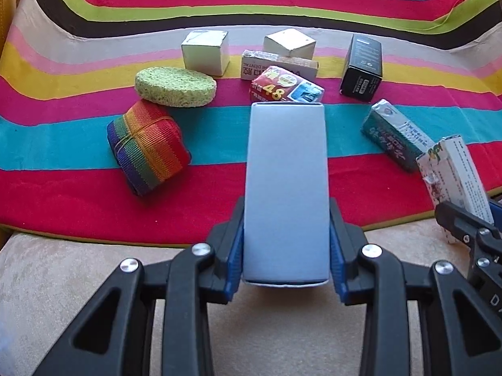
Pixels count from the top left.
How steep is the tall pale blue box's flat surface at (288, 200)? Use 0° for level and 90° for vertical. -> 14 deg
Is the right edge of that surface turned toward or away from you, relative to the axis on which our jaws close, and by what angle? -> Away by 2 deg
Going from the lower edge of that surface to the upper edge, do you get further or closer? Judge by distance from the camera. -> Further
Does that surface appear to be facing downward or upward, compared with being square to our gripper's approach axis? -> Up
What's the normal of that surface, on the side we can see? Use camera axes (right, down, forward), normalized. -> [-0.09, -0.21, -0.97]
